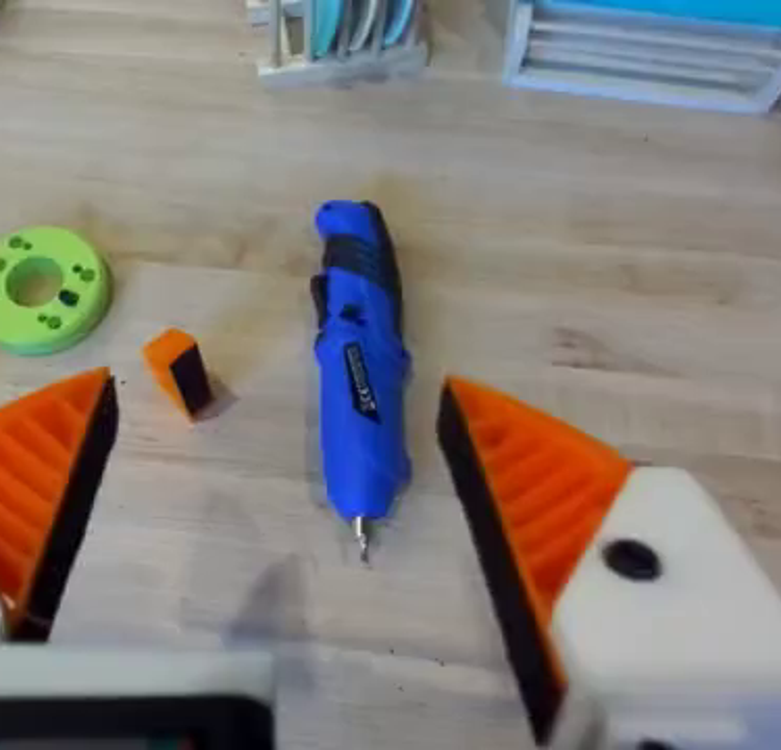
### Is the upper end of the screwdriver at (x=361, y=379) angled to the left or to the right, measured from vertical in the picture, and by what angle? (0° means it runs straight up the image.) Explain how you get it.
Ends: upper (x=358, y=199); lower (x=364, y=561)
Result: left by 1°

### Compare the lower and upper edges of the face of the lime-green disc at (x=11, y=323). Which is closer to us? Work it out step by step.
Normal (right, down, forward): [0.09, -0.40, -0.91]
Result: lower

